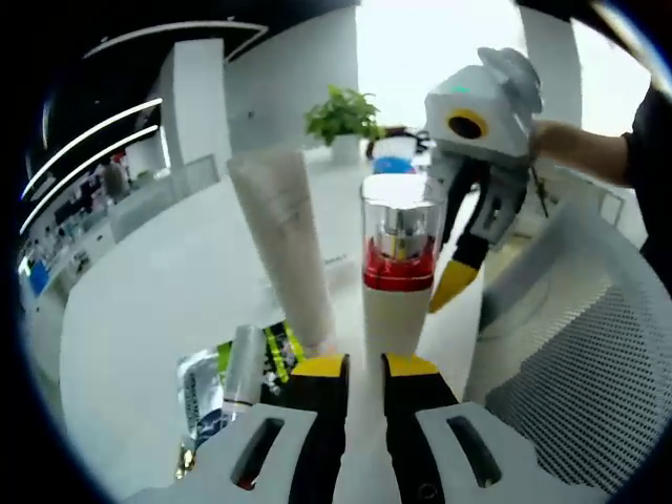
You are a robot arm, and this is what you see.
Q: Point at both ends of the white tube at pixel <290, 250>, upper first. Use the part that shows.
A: <269, 147> and <321, 351>
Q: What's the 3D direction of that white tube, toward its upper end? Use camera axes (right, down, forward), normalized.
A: x=-0.12, y=-0.84, z=-0.53
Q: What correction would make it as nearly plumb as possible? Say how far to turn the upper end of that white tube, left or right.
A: 0 deg
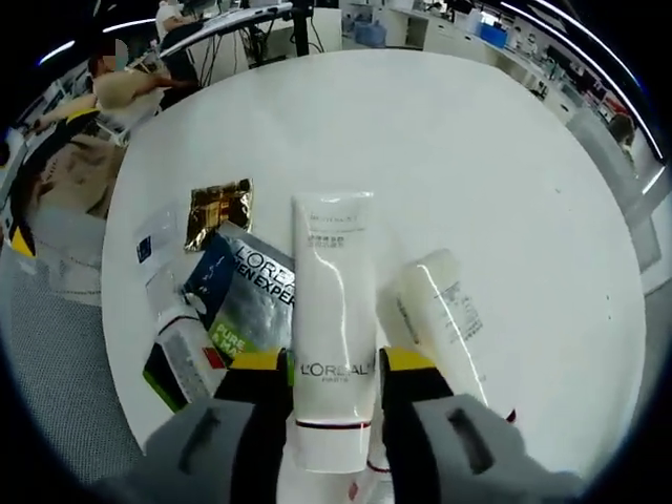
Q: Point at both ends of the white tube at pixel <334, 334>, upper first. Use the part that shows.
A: <335, 191> and <333, 474>
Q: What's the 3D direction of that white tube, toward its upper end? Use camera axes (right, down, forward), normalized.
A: x=0.00, y=-0.85, z=0.53
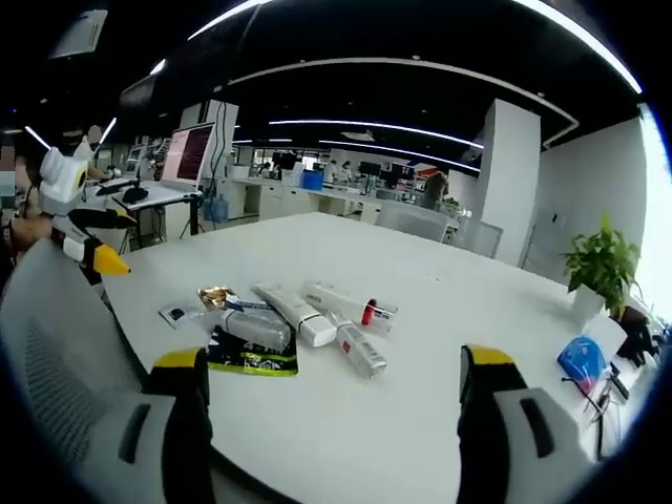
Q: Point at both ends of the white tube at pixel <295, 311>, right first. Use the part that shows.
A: <332, 342> and <260, 279>
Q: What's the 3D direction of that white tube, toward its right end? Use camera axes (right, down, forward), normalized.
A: x=0.65, y=0.27, z=-0.71
